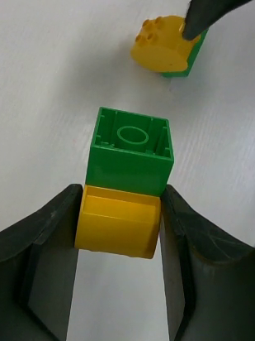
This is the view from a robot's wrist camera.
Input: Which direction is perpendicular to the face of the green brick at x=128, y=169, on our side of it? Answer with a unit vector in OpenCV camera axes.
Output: [-0.05, 0.63, -0.78]
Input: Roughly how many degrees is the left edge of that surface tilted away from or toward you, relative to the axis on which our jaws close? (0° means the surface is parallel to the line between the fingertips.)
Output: away by 2 degrees
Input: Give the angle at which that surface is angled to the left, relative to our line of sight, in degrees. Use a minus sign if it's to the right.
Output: 3
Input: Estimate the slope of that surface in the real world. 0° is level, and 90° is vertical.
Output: 44 degrees
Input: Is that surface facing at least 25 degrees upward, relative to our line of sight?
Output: no
